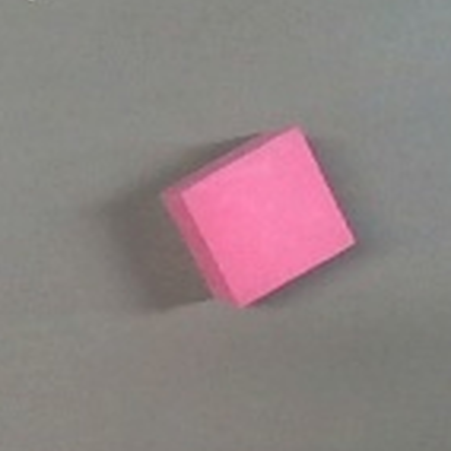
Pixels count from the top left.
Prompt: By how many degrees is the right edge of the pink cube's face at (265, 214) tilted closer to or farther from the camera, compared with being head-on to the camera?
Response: 11 degrees farther from the camera.

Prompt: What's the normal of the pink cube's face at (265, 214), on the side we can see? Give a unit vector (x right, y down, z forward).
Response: [0.16, 0.01, -0.99]

